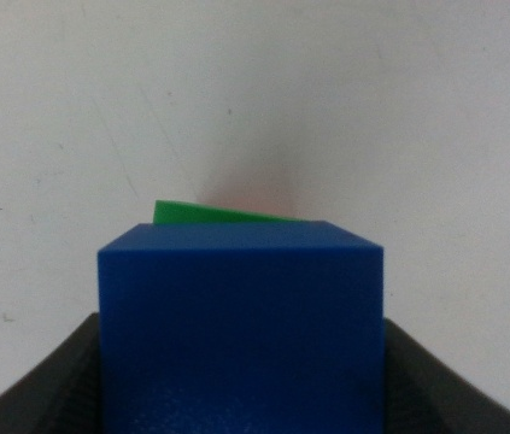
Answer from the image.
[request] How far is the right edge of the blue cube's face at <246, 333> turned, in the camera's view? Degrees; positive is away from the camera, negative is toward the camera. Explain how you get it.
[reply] Normal (right, down, forward): x=0.10, y=0.01, z=-0.99
Result: 5
